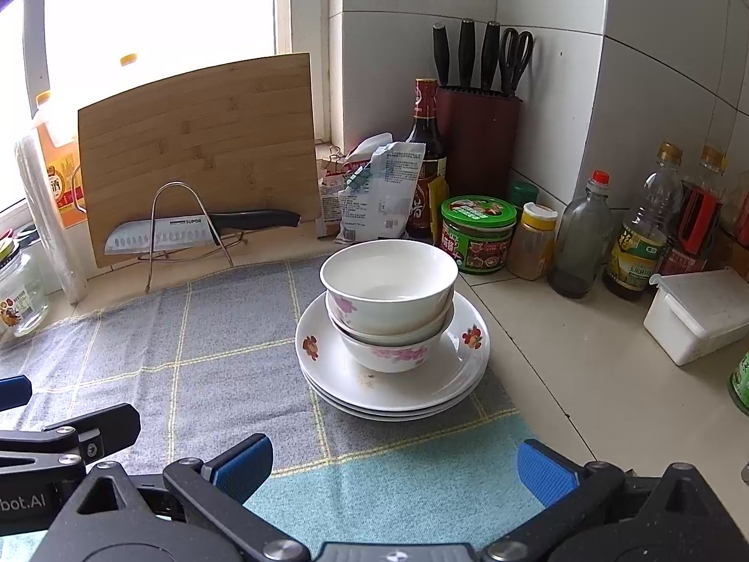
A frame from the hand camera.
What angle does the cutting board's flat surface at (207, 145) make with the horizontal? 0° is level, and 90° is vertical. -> 71°.
